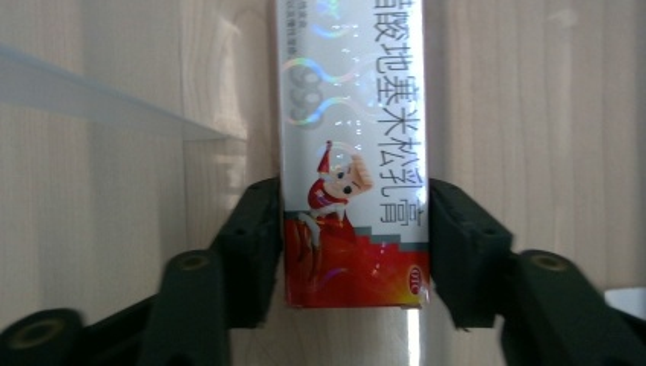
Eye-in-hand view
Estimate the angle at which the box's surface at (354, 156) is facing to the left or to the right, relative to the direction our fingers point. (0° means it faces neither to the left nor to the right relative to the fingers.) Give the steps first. Normal (right, down, forward): (-0.04, 0.06, -1.00)
Fingers: (-0.01, -0.31, 0.95)
Result: Left by 3 deg
